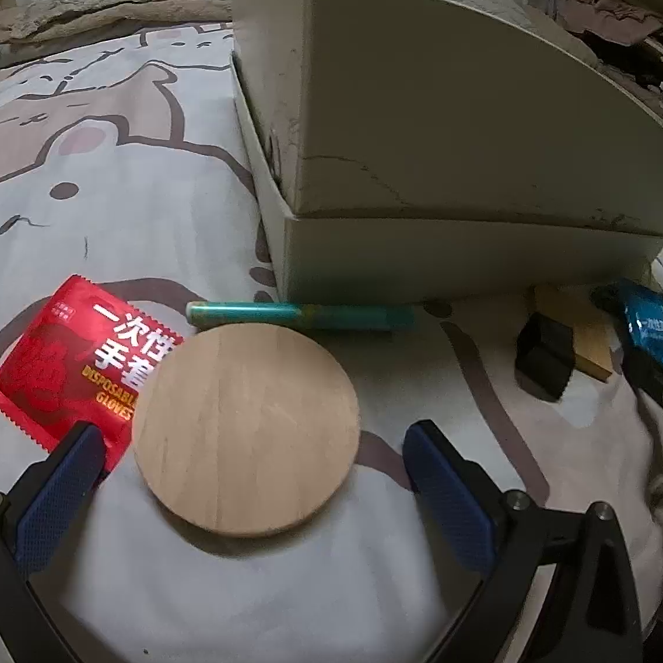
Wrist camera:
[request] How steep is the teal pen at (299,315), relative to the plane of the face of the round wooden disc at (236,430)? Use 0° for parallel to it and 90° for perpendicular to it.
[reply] 3°
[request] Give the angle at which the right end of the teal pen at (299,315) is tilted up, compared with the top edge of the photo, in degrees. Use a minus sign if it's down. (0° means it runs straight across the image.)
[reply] -2
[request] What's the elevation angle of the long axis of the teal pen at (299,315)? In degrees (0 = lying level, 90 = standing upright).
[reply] 0°
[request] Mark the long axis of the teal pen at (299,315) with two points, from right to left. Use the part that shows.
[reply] (413,320) and (185,311)
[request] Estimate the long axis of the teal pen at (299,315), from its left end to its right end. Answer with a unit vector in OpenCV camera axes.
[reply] x=0.98, y=0.04, z=0.18
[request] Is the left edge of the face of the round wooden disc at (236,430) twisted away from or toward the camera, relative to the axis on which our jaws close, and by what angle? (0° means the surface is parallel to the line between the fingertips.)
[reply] Away by 4°
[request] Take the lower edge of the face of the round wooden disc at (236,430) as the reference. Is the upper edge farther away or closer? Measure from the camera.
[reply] Farther away
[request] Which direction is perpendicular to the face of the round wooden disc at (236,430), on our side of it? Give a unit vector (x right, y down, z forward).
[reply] x=0.12, y=-0.58, z=-0.81
